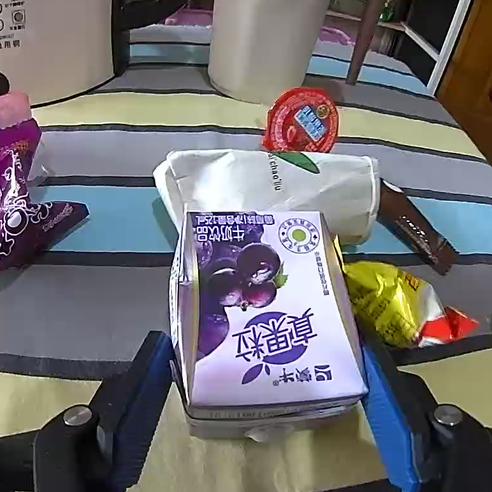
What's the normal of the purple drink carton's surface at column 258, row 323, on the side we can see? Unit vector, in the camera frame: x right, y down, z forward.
x=0.07, y=-0.60, z=-0.80

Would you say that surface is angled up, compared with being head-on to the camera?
yes

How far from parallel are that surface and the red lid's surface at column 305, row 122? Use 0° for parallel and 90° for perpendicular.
65 deg

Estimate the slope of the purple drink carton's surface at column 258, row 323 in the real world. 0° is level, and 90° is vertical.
6 deg

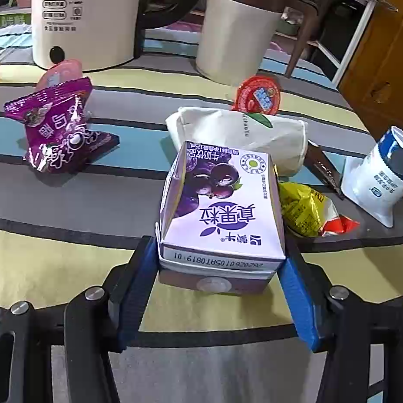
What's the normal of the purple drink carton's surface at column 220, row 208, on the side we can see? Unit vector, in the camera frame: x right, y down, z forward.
x=0.09, y=-0.62, z=-0.78

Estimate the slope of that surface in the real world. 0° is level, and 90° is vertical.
6 deg

